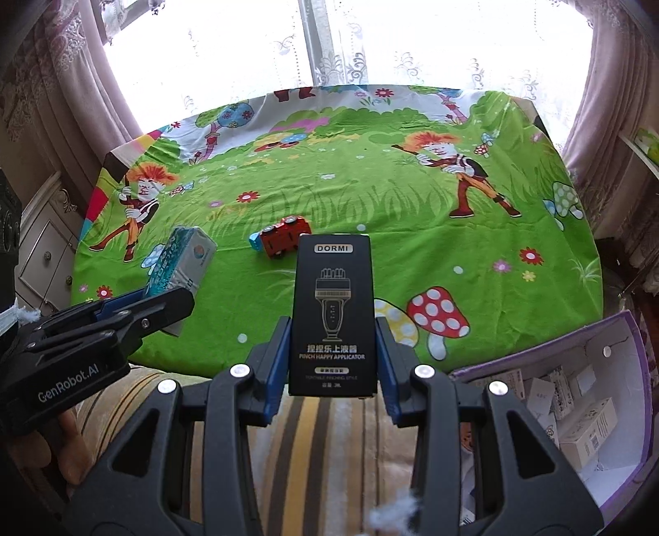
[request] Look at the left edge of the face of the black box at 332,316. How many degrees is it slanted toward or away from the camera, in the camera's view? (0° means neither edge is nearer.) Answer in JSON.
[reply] {"direction": "away", "degrees": 1}
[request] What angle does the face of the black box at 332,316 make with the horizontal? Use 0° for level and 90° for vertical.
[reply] 11 deg
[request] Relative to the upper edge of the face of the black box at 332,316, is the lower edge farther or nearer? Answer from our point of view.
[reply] nearer
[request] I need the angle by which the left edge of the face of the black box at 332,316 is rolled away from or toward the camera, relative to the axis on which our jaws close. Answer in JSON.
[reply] {"direction": "away", "degrees": 1}
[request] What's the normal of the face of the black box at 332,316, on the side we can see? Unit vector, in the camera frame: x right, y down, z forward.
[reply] x=-0.03, y=-0.45, z=-0.89
